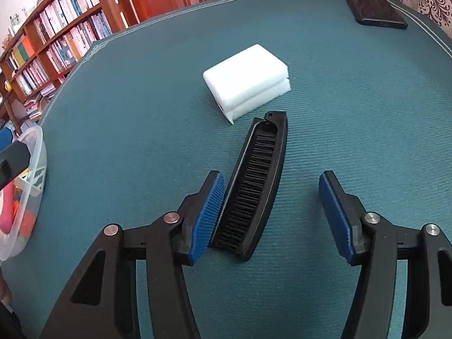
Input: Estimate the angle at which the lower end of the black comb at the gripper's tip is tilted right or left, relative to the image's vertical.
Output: 17 degrees left
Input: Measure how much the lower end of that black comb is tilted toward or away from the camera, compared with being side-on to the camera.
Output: 20 degrees toward
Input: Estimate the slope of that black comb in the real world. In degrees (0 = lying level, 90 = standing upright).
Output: 2 degrees
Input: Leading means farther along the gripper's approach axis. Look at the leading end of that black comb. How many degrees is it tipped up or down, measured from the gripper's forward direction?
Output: 39 degrees up
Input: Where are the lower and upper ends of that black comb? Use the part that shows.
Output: (231, 256) and (276, 109)
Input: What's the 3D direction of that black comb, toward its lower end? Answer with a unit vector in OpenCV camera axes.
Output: x=-0.33, y=0.89, z=-0.32
